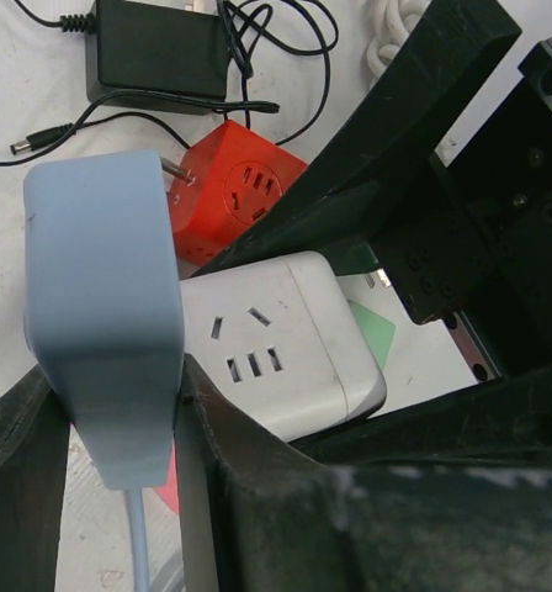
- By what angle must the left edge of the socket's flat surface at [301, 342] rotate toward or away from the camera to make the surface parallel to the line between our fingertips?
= turn it toward the camera by 2 degrees
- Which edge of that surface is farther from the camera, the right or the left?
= the right edge
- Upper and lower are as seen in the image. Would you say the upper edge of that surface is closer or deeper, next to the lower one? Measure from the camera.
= deeper
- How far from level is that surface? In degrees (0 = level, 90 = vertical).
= 33 degrees
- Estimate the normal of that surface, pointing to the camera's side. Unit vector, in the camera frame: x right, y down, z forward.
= [0.18, -0.46, -0.87]
